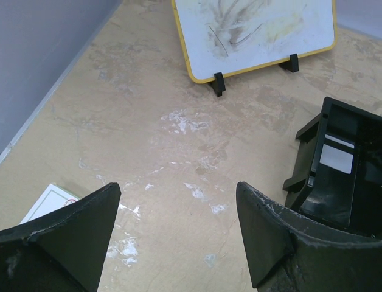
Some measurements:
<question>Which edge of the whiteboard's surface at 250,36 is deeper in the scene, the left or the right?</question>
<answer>right</answer>
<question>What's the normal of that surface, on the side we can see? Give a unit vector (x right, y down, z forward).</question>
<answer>(0.25, 0.15, -0.96)</answer>
